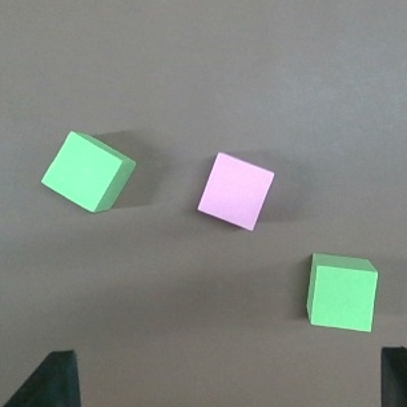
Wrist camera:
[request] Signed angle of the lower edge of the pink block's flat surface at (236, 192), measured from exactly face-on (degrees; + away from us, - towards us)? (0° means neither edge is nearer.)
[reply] 4
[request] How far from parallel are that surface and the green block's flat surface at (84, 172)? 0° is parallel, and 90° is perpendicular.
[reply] 2°
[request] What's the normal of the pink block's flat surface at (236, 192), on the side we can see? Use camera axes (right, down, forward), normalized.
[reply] [-0.15, 0.09, -0.98]
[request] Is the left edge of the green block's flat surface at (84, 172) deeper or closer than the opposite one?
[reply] Deeper
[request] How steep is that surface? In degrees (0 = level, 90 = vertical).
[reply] 2°
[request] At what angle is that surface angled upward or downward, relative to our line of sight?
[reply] 0°
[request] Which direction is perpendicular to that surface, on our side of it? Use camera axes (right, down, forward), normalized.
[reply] [-0.14, 0.06, -0.99]
